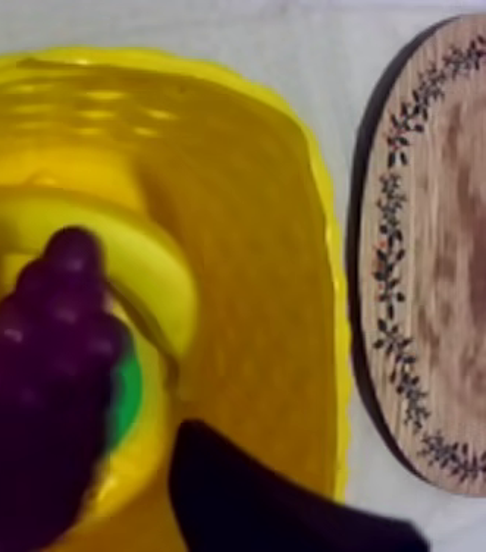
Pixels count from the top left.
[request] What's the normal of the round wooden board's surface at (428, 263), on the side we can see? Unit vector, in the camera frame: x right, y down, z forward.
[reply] x=0.36, y=0.11, z=-0.93
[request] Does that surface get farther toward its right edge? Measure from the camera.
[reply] yes
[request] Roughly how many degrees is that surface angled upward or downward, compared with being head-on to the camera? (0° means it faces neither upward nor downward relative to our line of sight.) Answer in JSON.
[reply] {"direction": "down", "degrees": 7}
